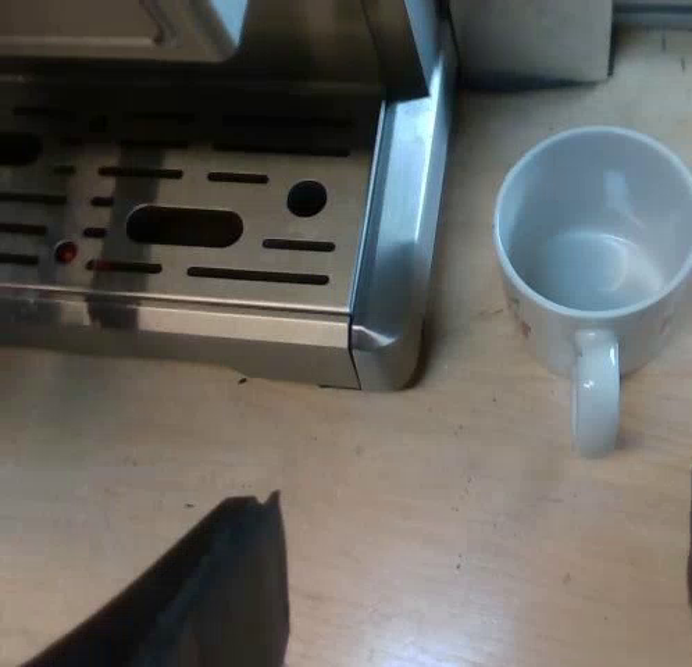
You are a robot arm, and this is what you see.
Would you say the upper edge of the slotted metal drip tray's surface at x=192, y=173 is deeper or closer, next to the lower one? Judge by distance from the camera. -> Deeper
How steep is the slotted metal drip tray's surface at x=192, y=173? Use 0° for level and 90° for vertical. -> 1 deg
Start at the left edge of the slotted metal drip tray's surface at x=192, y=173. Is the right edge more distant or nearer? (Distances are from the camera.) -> Nearer
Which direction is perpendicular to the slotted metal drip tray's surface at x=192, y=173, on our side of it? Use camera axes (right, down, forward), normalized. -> x=-0.25, y=-0.32, z=-0.91
